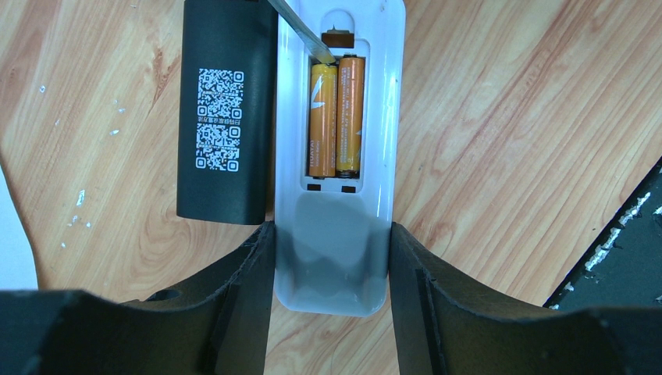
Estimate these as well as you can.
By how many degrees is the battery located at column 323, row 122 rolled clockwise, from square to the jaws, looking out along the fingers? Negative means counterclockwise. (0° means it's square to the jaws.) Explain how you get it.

Ends: upper column 325, row 64; lower column 321, row 177
Axis, lower to upper (right, down, forward): (0.03, -0.99, -0.11)
Fingers: (0.02, -0.77, 0.64)
Result: 1

